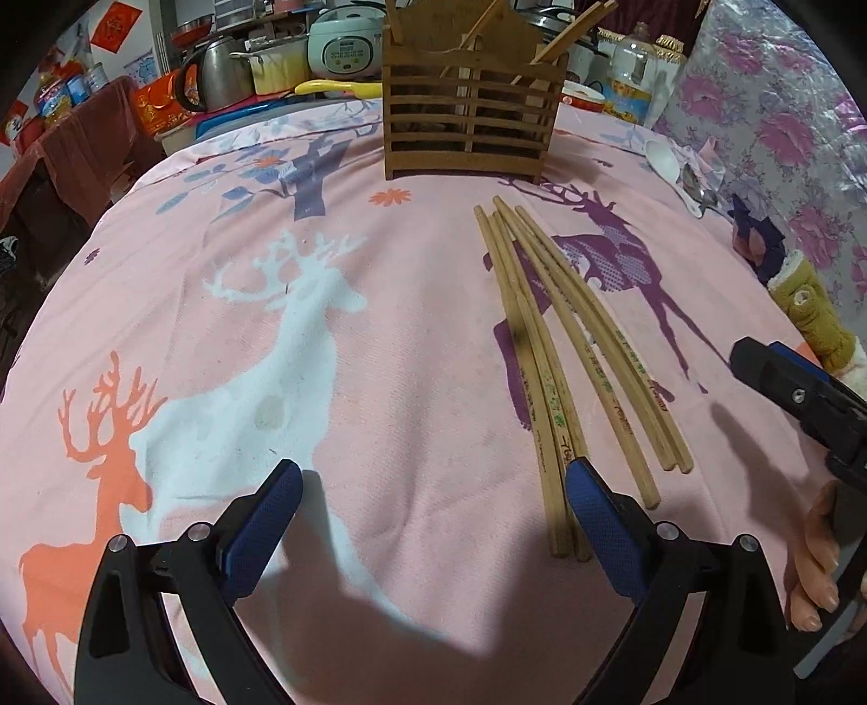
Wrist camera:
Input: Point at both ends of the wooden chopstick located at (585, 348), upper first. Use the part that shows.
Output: (494, 197) and (650, 510)
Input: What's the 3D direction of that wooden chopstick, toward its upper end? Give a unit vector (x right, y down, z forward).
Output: x=-0.20, y=-0.81, z=0.55
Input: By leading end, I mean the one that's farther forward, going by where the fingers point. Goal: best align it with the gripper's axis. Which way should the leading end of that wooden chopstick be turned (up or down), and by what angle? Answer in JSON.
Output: {"turn": "down", "degrees": 43}
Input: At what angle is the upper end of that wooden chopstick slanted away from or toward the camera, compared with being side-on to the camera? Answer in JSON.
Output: {"direction": "away", "degrees": 33}
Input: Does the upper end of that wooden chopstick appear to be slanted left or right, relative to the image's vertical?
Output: Left.
